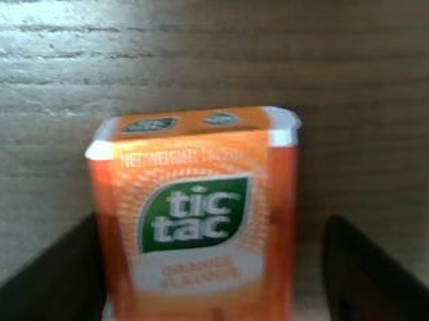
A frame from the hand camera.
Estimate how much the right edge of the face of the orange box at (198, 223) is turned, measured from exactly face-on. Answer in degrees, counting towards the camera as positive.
-4
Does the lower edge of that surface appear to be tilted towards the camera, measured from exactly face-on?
no
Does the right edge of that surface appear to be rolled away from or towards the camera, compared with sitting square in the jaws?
away from the camera
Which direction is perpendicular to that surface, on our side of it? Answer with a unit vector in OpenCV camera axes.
(0.10, 0.37, -0.92)
